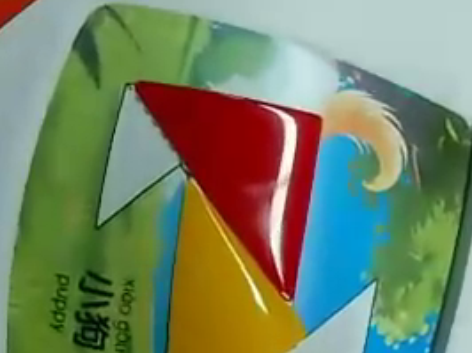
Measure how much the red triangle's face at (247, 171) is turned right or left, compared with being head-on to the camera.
right by 9 deg
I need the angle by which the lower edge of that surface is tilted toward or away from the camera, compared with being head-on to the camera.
toward by 9 deg
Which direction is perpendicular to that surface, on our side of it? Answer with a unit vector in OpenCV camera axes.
(0.12, -0.14, -0.98)
